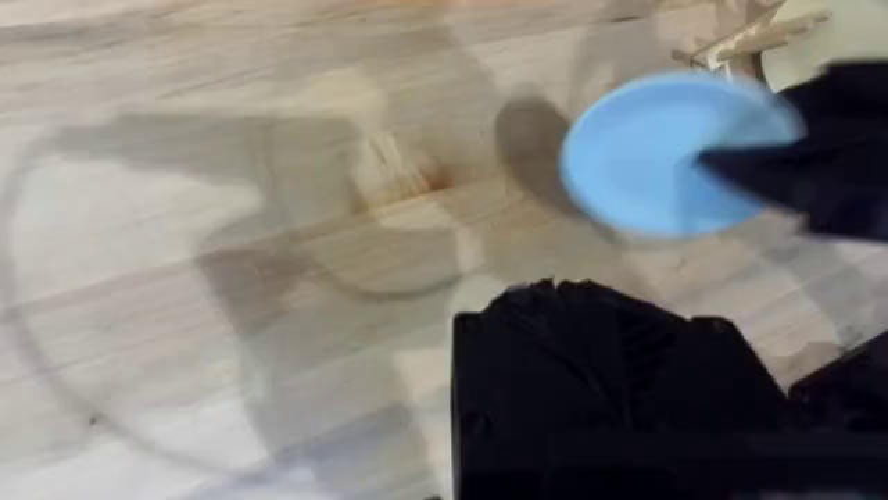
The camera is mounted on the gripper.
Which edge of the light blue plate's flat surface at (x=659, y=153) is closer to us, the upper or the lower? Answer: Upper.
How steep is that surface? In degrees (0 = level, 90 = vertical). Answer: 52°.
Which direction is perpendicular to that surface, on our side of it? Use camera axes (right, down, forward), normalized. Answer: (-0.24, 0.68, -0.70)
